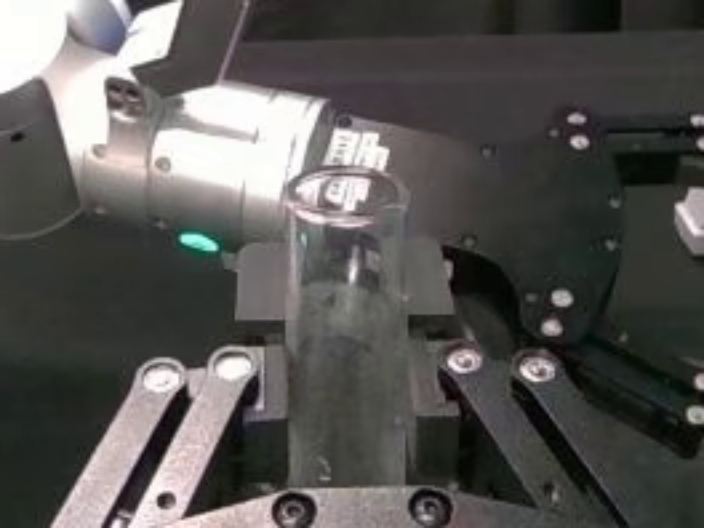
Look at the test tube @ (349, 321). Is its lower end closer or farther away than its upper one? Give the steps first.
Ends: lower (345, 488); upper (352, 170)
Axis, upper to lower (right, down, forward): [-0.03, 0.97, 0.25]
Result: farther away
